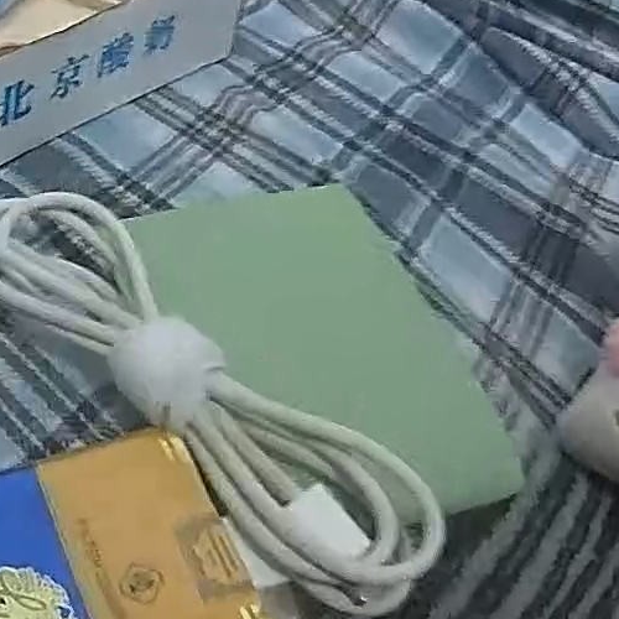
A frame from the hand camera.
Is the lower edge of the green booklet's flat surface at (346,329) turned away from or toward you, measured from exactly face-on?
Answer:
Toward
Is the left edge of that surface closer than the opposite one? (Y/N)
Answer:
Y
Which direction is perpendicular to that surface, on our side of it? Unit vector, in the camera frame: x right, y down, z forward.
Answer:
[0.22, -0.70, -0.68]
